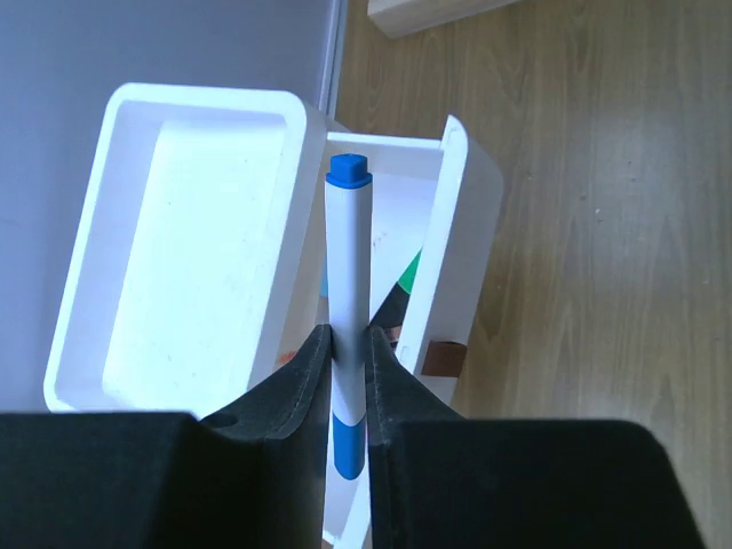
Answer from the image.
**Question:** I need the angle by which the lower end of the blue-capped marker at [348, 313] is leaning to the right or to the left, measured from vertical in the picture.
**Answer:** 0°

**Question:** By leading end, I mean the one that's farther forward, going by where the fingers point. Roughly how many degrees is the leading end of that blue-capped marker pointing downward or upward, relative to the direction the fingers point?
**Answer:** Up by 65°

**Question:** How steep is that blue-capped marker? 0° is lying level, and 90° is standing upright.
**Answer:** 26°

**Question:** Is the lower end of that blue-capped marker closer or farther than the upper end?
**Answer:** Farther

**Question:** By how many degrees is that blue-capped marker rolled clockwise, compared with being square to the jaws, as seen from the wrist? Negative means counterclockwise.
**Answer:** 1

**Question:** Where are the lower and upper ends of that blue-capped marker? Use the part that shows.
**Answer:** [349, 479] and [349, 154]

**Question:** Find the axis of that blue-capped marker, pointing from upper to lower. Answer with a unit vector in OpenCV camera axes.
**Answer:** (-0.02, 0.91, 0.41)

